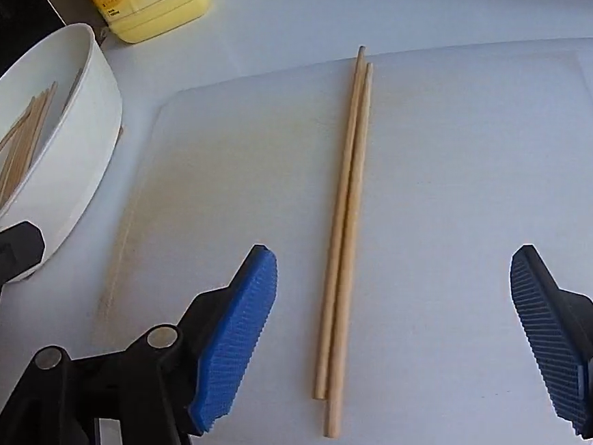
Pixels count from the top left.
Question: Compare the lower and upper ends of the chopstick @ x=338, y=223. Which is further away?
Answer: The upper end.

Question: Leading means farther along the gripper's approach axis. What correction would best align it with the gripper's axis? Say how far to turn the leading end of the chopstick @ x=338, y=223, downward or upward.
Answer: Turn it 41° downward.

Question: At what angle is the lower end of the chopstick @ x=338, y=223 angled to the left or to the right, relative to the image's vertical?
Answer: 7° to the left.

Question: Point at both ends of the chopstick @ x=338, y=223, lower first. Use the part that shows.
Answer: x=319, y=399 and x=363, y=46

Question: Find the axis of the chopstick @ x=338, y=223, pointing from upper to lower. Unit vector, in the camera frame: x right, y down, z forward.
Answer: x=-0.16, y=0.90, z=-0.40

